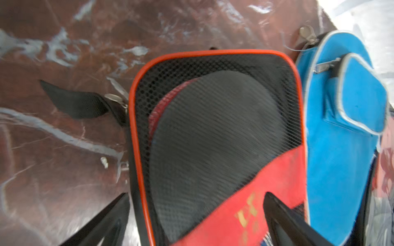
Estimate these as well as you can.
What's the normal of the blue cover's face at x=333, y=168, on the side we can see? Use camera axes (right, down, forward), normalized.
(0.27, 0.05, -0.96)

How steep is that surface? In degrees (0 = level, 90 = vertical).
7 degrees

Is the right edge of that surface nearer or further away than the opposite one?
further away

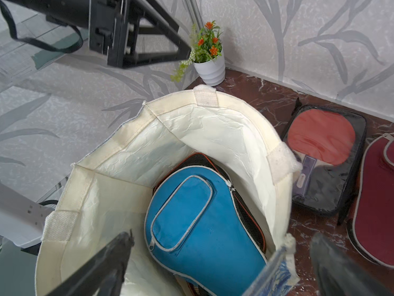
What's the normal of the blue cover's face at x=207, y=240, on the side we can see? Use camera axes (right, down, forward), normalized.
(-0.37, -0.48, -0.80)

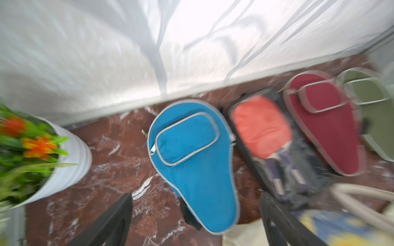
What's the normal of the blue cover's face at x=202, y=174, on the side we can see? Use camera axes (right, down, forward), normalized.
(0.05, -0.22, -0.97)

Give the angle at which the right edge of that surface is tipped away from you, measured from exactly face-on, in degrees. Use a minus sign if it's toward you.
5

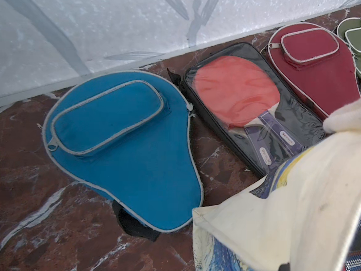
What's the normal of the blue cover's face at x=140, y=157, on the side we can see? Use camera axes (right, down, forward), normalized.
(-0.28, -0.38, -0.88)

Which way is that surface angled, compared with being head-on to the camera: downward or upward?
up

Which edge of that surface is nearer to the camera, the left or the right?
right

